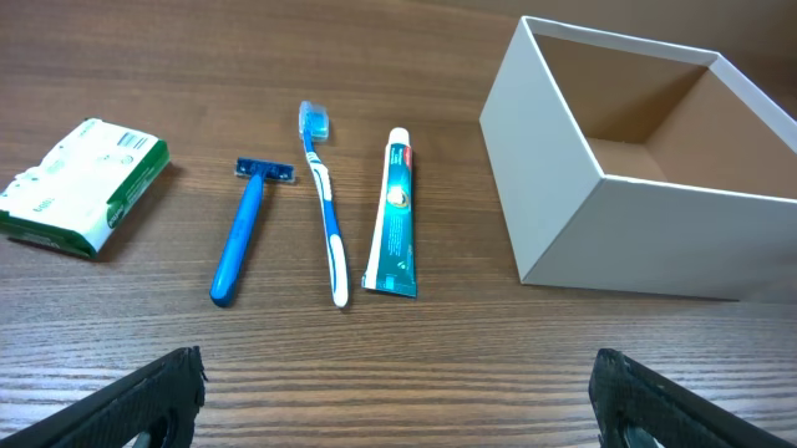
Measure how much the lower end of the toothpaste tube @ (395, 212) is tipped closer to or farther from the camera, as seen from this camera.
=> 36 degrees closer
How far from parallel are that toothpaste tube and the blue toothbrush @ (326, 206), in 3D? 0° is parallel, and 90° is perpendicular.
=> 18 degrees
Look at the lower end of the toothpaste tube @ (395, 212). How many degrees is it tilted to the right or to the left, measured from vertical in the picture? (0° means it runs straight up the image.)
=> 4 degrees left
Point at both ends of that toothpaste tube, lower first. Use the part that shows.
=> (389, 294) and (401, 128)
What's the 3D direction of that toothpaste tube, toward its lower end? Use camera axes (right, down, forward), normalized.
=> [-0.05, 0.84, -0.53]
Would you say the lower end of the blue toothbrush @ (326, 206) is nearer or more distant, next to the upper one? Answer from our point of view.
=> nearer
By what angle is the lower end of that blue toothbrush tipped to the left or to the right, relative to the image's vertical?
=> 11 degrees right
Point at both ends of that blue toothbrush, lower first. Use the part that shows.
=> (346, 307) and (305, 101)
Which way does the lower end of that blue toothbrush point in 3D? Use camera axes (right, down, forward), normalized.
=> [0.25, 0.76, -0.59]
